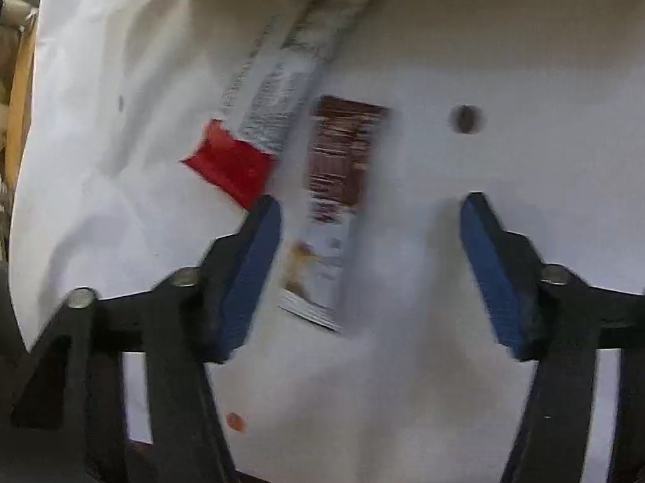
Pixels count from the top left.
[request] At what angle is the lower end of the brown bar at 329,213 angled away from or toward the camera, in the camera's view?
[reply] 14 deg away from the camera
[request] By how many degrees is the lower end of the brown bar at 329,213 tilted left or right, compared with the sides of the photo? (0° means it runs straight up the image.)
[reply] 12 deg left
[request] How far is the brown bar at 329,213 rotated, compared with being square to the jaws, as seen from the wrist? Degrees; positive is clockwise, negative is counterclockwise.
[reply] 13
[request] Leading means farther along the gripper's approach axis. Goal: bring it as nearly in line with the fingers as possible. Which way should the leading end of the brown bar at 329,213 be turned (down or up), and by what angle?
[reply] turn it 71 deg down
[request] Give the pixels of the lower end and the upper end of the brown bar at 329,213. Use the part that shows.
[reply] 306,325 and 354,100
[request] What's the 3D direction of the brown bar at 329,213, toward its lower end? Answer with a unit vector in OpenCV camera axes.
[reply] [-0.20, 0.93, 0.30]
